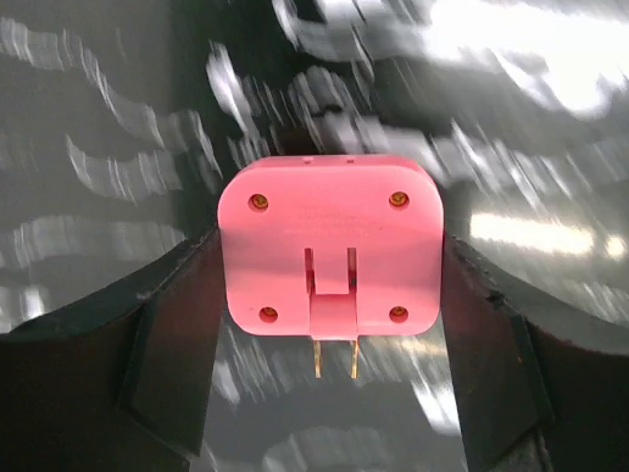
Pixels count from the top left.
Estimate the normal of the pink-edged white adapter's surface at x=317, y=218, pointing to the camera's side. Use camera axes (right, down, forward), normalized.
[-0.10, 0.38, -0.92]
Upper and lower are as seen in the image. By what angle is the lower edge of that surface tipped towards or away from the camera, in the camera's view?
20° away
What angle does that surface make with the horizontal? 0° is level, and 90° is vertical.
2°
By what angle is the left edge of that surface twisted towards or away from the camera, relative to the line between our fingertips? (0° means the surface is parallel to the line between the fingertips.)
3° away
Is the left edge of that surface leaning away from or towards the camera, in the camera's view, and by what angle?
6° away
